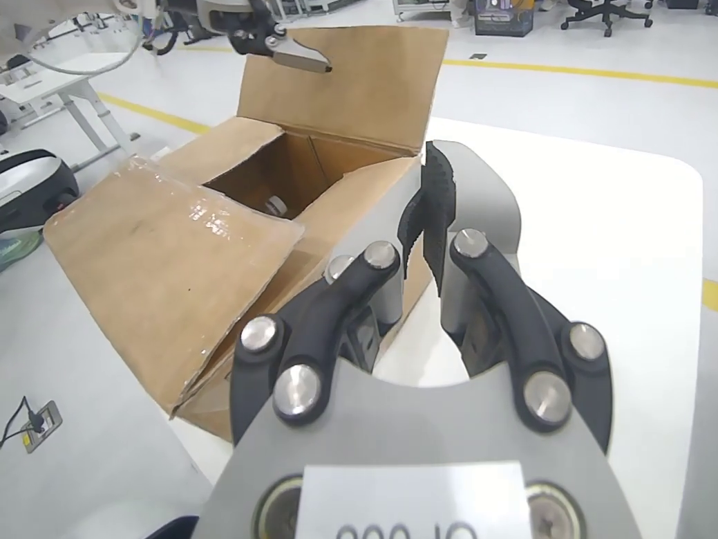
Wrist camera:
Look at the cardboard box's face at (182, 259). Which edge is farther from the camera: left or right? Left.
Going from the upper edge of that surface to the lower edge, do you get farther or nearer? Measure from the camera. Nearer.
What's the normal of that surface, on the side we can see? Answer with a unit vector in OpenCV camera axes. [-0.36, -0.50, -0.79]
